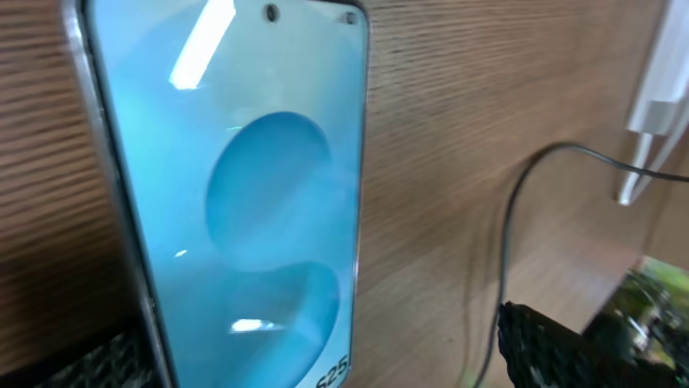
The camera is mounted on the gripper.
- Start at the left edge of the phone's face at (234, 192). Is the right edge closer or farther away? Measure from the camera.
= Farther away
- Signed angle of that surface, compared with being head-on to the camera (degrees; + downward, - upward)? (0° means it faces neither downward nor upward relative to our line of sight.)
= 19
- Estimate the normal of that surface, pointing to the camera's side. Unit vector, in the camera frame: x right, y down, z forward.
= [0.67, 0.29, -0.68]
